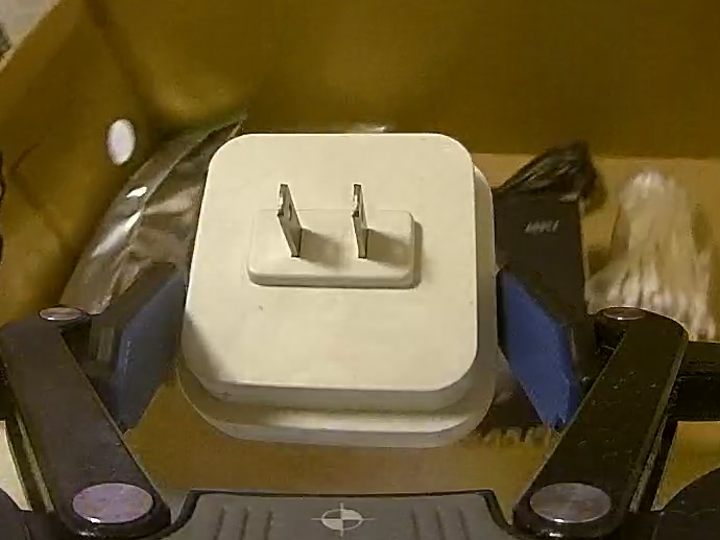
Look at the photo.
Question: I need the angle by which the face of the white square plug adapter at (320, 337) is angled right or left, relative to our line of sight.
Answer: Left by 11 deg.

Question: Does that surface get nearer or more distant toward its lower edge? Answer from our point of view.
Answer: Nearer.

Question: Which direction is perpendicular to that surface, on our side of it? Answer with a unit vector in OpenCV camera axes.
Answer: x=-0.14, y=-0.48, z=-0.87

